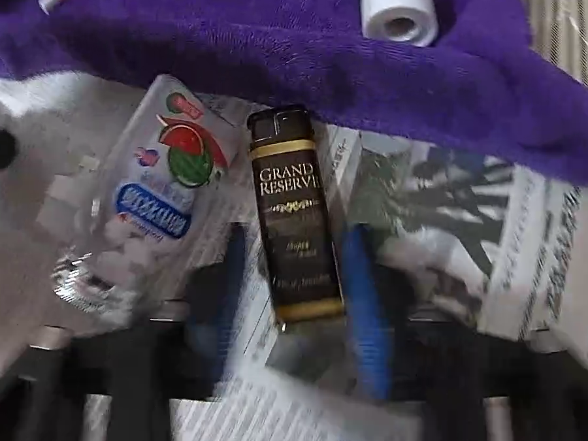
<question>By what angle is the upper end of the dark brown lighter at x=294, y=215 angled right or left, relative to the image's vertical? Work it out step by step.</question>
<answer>Ends: upper x=279, y=107; lower x=310, y=322
Result: Left by 8 deg</answer>
